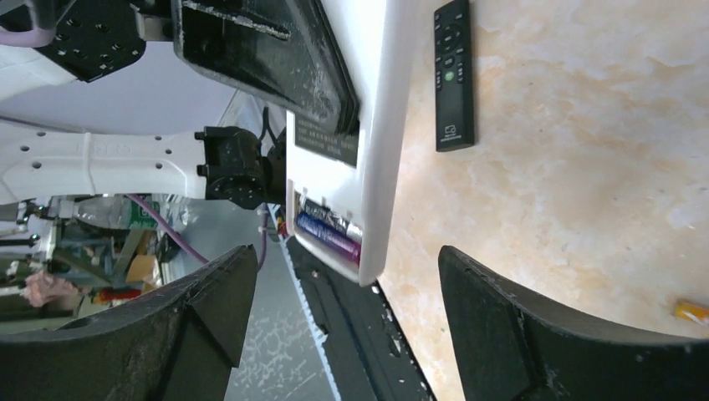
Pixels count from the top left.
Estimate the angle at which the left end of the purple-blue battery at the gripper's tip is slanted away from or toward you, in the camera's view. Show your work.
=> Ends: left [296, 217]; right [362, 257]
Axis, right to left (right, down, forward): x=-0.71, y=-0.35, z=0.61
Result: away from me by 39°
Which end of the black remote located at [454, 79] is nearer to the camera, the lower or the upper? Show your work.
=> Ends: lower [455, 150]; upper [452, 0]
Axis, upper to lower (right, down, forward): x=-0.02, y=0.99, z=-0.13
Result: the lower end
